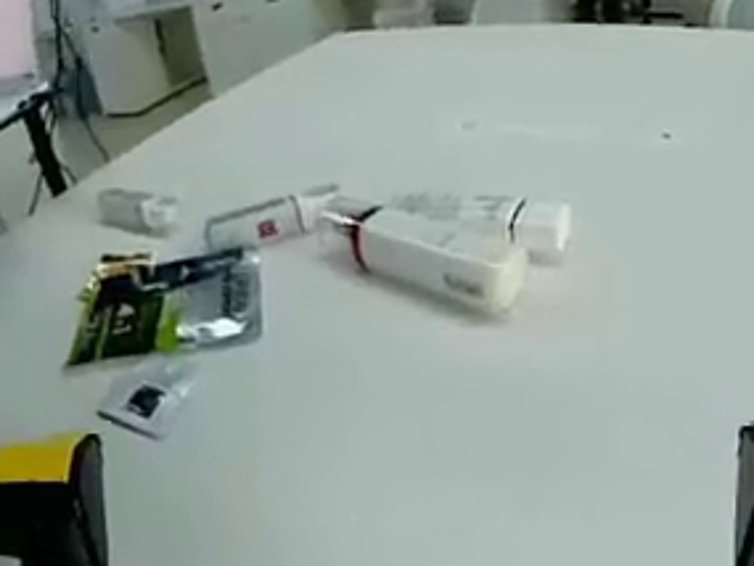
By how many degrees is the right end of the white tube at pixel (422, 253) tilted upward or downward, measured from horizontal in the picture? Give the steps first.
Ends: right (520, 291); left (324, 214)
Result: downward by 22°
